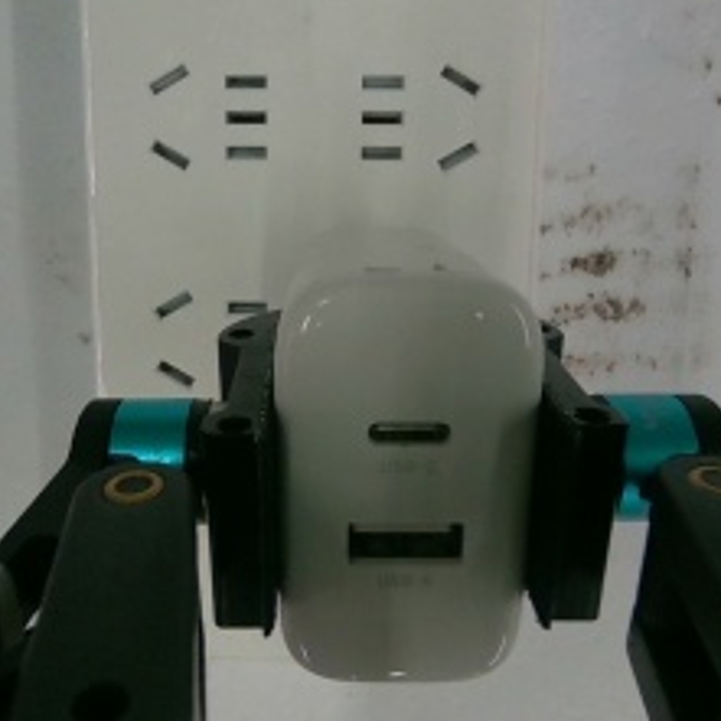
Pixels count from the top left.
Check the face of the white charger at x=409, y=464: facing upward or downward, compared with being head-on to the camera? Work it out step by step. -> Normal (right, down, forward): (0.07, 0.25, -0.96)
Result: downward
